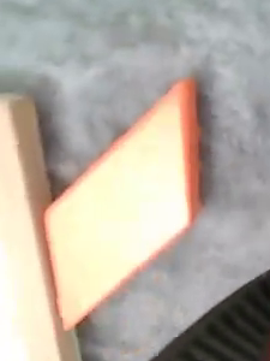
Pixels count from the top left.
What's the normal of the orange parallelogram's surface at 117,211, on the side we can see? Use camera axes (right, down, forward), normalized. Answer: x=-0.40, y=0.33, z=-0.85
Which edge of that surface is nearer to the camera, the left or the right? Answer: right
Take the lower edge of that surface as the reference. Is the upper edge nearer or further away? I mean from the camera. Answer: nearer
